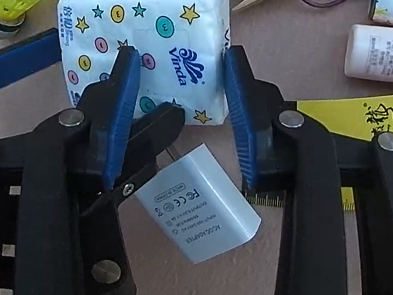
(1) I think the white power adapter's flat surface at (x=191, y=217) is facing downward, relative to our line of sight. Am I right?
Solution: Yes
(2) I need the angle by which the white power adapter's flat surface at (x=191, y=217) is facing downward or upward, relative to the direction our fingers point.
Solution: Upward by 31°
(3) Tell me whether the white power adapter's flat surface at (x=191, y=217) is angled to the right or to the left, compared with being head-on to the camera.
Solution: To the left
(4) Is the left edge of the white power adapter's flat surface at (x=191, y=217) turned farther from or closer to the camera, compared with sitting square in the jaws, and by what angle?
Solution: Farther from the camera by 22°
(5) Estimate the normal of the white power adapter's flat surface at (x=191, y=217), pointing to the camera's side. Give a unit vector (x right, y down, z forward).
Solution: x=-0.33, y=0.24, z=-0.91
